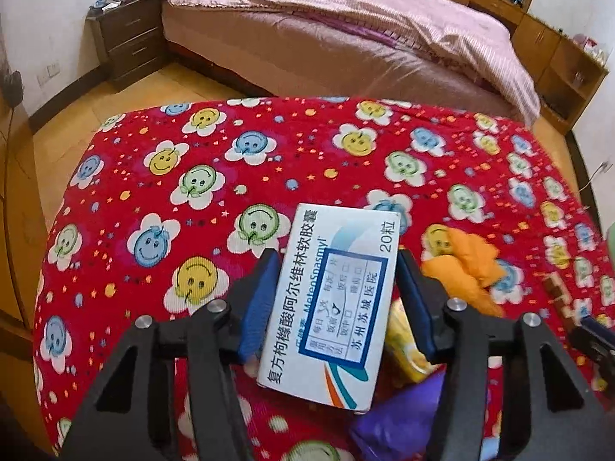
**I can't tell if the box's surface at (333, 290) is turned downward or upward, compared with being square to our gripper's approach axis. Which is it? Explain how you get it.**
Normal (right, down, forward): x=-0.23, y=-0.33, z=-0.91
Fingers: x=0.11, y=-0.42, z=0.90
Result: Up.

